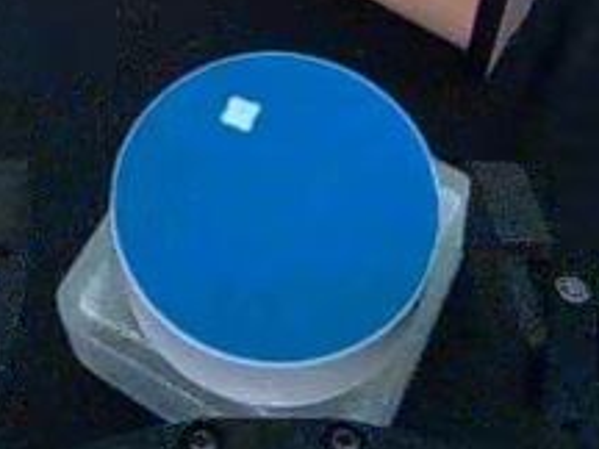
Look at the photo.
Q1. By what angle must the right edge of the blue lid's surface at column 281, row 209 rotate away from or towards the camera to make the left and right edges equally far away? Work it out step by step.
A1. Normal (right, down, forward): x=-0.02, y=-0.37, z=-0.93
Result: turn it 2° away from the camera

